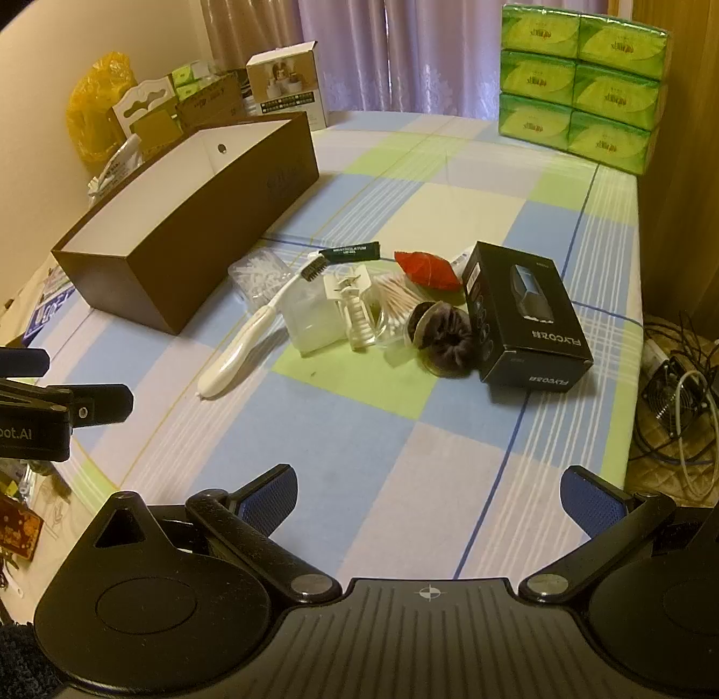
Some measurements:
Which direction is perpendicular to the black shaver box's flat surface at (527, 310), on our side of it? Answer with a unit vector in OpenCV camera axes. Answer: (0.12, -0.64, -0.76)
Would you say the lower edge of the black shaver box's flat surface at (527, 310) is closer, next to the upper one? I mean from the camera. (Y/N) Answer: Y
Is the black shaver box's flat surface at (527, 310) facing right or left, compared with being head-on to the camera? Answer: Right.
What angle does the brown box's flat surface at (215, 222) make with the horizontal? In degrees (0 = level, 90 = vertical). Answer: 88°.
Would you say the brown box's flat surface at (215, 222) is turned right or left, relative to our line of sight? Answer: Right.
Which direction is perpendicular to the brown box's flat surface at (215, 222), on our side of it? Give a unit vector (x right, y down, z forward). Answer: (0.89, 0.24, -0.37)
